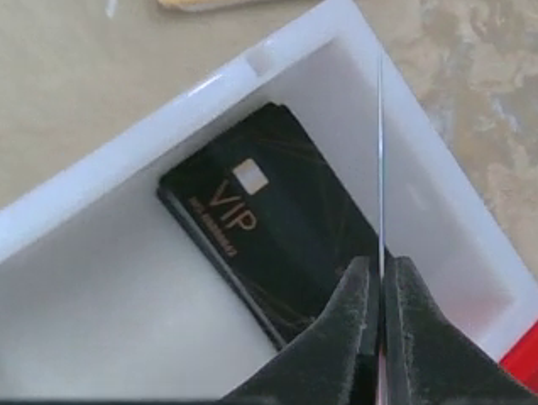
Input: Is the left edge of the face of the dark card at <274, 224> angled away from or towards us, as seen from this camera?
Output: towards
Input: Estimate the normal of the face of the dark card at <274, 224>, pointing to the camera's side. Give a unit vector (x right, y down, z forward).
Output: (0.26, -0.06, -0.96)
